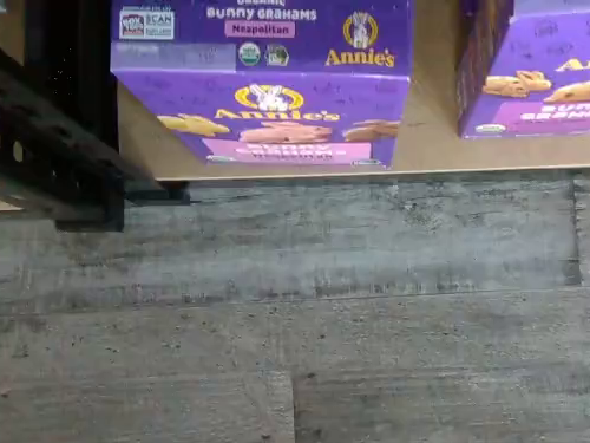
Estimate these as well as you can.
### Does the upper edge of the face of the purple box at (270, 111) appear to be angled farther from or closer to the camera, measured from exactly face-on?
Closer to the camera

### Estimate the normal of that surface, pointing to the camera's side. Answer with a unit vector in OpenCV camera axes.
[-0.02, 0.99, -0.15]

